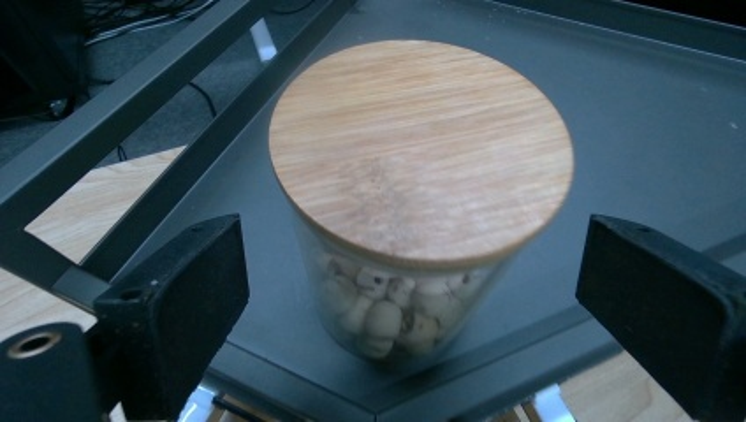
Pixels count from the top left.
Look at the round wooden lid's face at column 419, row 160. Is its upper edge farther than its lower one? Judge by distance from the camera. Yes
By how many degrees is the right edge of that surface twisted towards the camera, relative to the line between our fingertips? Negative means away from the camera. -2
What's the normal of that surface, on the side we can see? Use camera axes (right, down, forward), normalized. [0.03, -0.55, -0.84]
